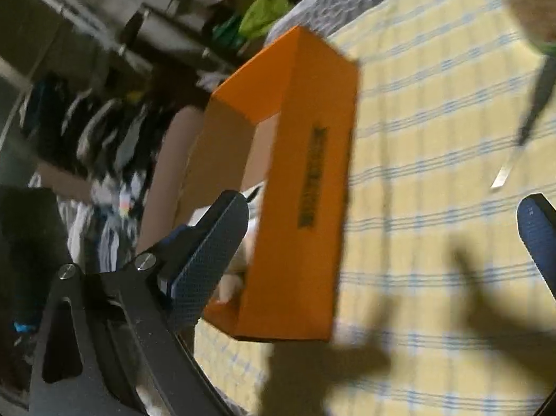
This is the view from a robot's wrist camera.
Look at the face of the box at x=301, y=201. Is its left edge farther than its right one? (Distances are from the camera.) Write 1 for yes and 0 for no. 0
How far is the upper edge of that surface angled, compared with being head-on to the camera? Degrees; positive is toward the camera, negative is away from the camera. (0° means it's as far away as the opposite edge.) -7
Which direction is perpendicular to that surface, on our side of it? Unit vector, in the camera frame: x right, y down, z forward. (0.57, -0.07, -0.82)
